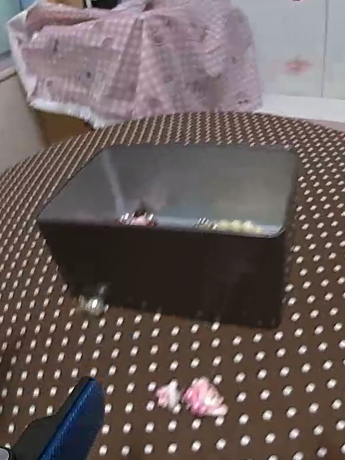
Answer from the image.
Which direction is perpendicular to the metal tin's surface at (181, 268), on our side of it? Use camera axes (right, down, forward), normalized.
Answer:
x=-0.35, y=0.60, z=-0.71
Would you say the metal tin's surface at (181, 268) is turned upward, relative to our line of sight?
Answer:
No
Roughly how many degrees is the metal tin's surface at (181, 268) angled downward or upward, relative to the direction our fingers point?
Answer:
33 degrees downward
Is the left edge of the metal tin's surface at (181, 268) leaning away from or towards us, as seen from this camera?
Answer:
Away from us
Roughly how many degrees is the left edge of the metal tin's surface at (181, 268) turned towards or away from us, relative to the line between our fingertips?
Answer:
15 degrees away from us
